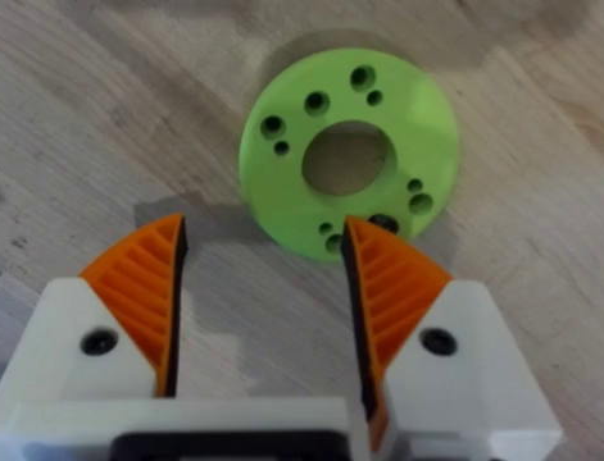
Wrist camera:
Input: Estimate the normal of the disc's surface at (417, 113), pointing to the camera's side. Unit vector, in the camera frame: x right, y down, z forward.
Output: x=0.09, y=0.40, z=-0.91
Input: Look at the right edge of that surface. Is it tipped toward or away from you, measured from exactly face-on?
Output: Away
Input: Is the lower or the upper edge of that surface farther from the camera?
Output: Lower
